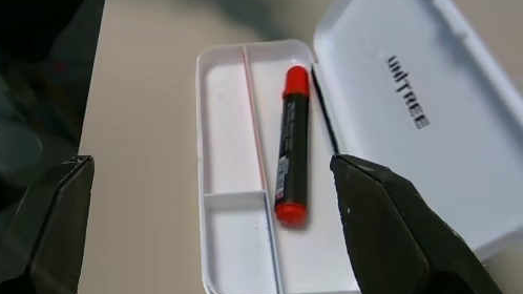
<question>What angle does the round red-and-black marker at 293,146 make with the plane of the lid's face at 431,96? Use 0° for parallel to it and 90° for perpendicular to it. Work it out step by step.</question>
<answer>Ends: lower 291,225; upper 296,66
Axis, upper to lower (right, down, forward): x=-0.07, y=0.79, z=-0.61
Other normal: x=-0.91, y=-0.20, z=-0.36
Result: 7°</answer>
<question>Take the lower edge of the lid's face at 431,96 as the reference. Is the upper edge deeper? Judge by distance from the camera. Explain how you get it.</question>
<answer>Normal (right, down, forward): x=-0.91, y=-0.20, z=-0.36
Result: yes</answer>
